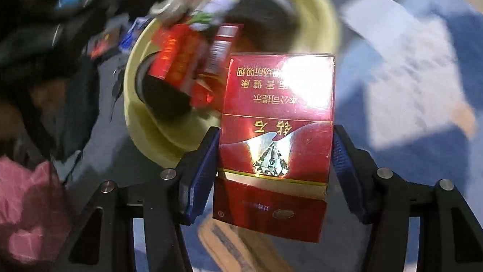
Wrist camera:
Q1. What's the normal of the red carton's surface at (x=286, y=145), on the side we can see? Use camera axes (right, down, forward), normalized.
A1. (-0.31, 0.00, -0.95)

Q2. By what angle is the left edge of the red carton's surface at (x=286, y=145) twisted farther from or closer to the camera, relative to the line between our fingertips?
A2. 10° farther

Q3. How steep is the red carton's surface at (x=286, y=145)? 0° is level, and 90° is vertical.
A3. 13°

